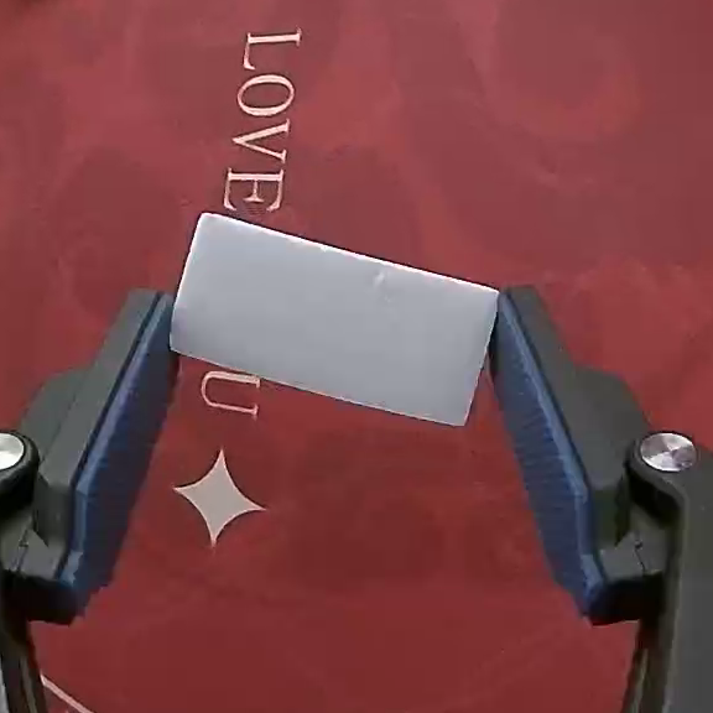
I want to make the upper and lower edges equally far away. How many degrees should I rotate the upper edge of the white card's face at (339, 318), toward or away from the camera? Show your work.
Normal (right, down, forward): (0.02, 0.15, -0.99)
Result: turn it 6 degrees away from the camera

